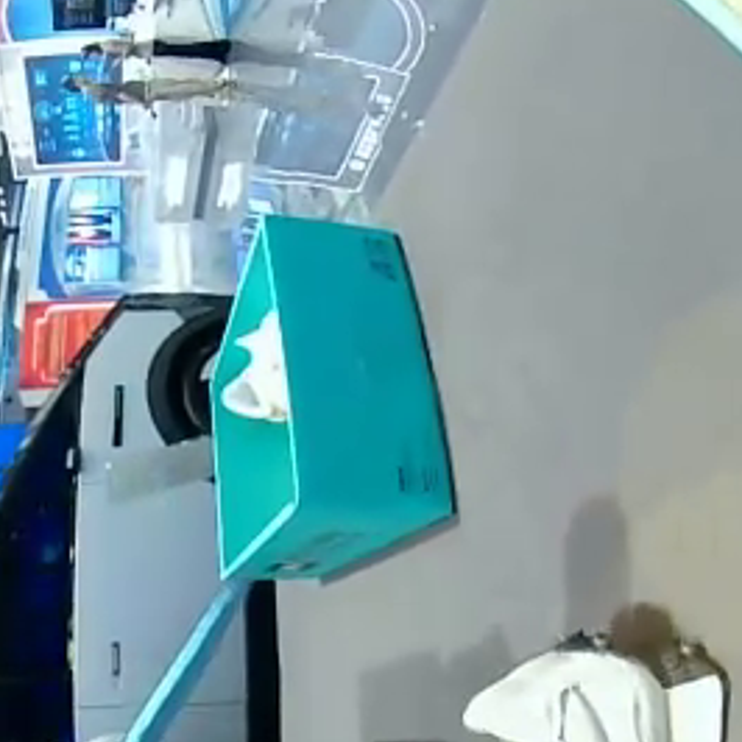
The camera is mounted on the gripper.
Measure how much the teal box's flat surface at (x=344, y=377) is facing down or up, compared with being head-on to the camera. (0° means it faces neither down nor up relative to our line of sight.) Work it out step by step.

Normal (right, down, forward): x=0.40, y=-0.47, z=-0.79
Result: Up by 29°.

